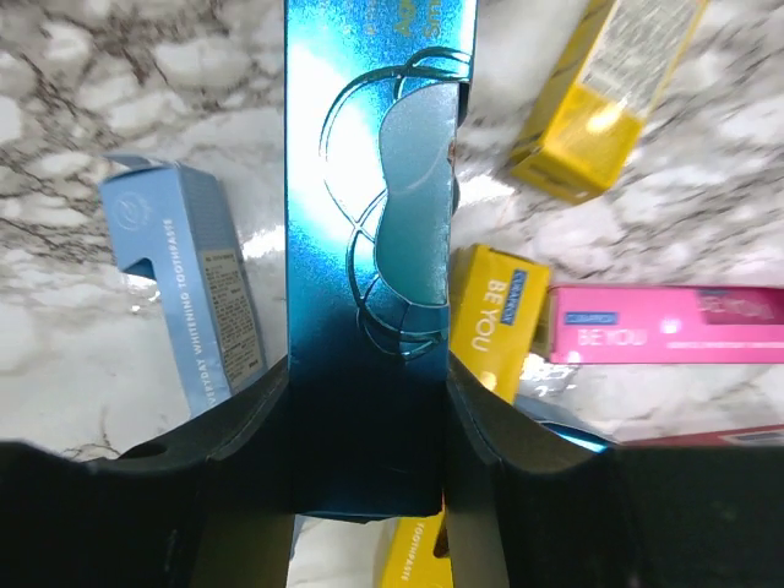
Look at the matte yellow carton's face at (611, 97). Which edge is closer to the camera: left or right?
left
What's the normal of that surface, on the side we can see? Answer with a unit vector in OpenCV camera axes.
(0.10, 0.09, -0.99)
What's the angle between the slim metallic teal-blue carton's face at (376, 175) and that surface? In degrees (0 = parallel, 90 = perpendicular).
6°
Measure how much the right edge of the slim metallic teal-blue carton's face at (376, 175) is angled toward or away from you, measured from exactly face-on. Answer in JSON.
{"direction": "toward", "degrees": 2}
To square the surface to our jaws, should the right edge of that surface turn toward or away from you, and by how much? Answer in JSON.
{"turn": "toward", "degrees": 1}
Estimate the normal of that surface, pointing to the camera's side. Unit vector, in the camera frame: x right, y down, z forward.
(0.00, 0.12, -0.99)
